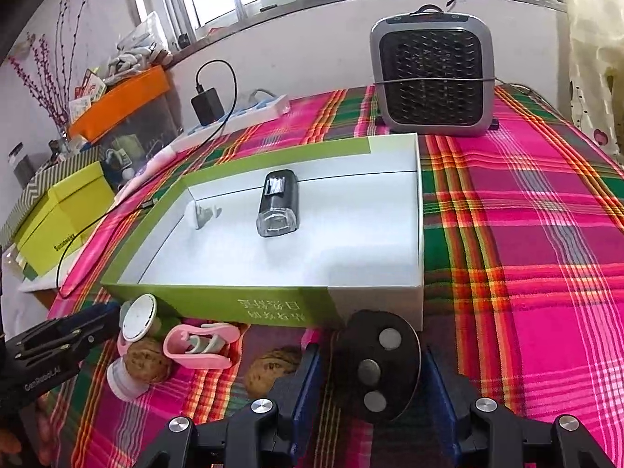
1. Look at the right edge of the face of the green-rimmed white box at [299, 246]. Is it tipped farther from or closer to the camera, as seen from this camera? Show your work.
Normal (right, down, forward): x=-0.30, y=-0.72, z=-0.63
Result: Closer
